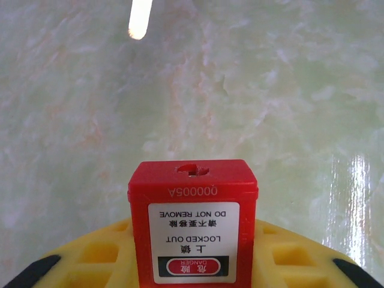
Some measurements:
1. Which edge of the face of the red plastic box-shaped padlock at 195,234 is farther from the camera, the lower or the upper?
the lower edge
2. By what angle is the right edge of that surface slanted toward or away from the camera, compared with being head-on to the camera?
away from the camera by 2 degrees
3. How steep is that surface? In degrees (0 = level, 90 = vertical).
38 degrees
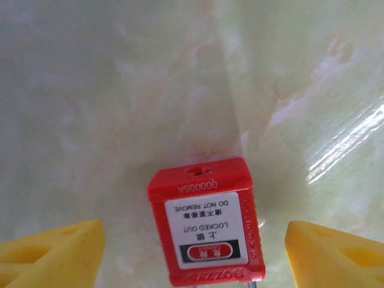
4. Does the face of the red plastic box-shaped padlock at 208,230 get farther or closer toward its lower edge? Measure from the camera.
farther
